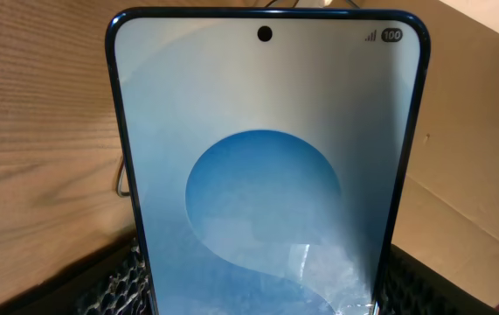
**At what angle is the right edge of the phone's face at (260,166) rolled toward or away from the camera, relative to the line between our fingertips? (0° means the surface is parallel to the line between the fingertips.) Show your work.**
Normal (right, down, forward): x=-0.08, y=0.34, z=-0.94
Line between the fingertips: x=1.00, y=0.01, z=-0.05
Result: Toward by 2 degrees.

